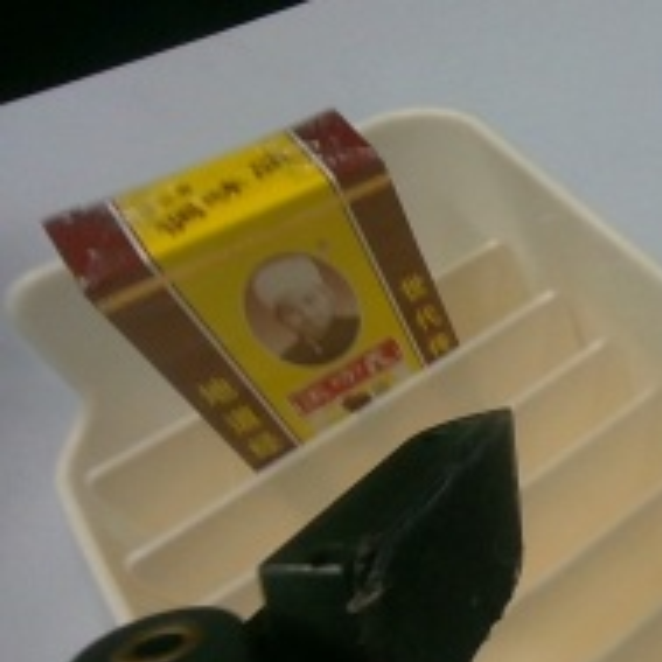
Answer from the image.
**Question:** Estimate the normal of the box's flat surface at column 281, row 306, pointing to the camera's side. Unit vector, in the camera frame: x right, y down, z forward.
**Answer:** (0.38, 0.57, -0.73)

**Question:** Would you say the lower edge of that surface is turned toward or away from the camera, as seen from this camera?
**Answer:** Away.

